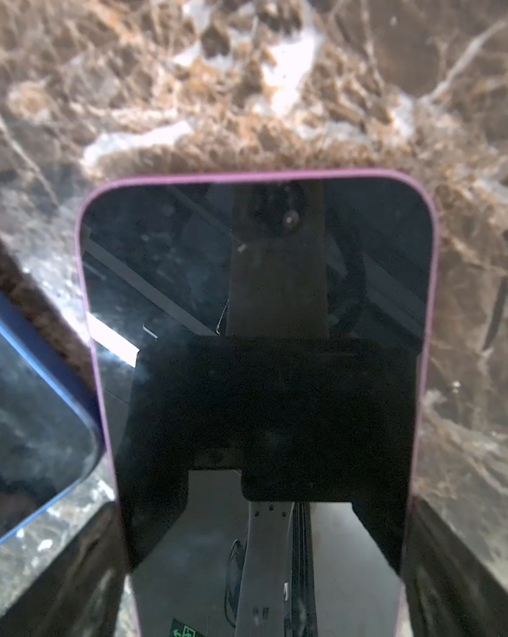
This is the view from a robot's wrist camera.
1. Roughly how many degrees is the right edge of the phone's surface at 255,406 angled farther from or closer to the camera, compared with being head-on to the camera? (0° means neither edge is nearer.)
closer by 1°
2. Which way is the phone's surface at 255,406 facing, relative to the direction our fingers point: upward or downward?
up
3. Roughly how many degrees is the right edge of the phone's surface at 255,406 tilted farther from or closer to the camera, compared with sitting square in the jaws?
0°
